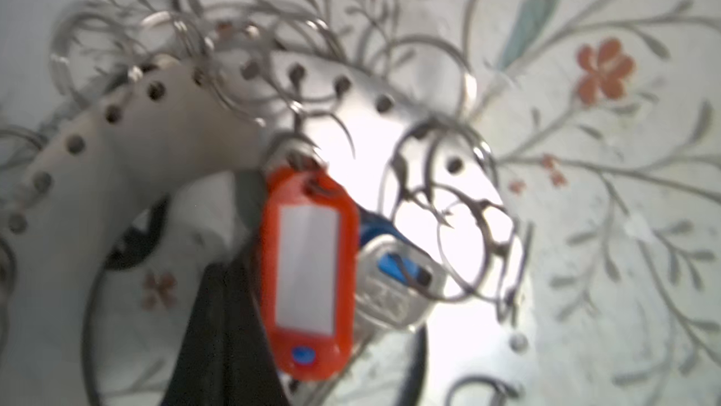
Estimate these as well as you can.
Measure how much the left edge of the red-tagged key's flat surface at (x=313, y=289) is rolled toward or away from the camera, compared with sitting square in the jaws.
Away from the camera by 4°.
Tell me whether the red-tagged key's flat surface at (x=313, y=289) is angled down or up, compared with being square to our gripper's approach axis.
Up.
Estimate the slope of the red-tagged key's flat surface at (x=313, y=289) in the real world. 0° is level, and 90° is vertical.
3°.
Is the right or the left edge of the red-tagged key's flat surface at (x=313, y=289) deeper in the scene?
The right edge.
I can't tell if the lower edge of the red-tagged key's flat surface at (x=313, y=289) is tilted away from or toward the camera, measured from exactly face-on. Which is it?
Away from the camera.
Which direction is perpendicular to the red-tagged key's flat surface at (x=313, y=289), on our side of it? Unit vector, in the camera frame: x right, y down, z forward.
[0.28, 0.35, -0.89]
